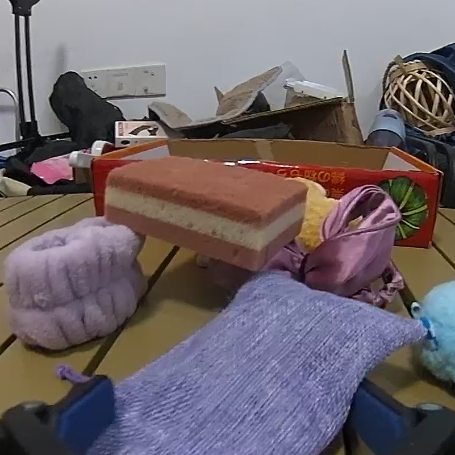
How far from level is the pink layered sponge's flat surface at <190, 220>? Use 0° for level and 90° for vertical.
84 degrees
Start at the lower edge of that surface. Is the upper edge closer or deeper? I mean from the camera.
closer
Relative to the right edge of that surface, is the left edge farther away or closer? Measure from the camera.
farther away
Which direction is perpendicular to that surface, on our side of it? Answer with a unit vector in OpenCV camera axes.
[-0.45, 0.14, -0.88]
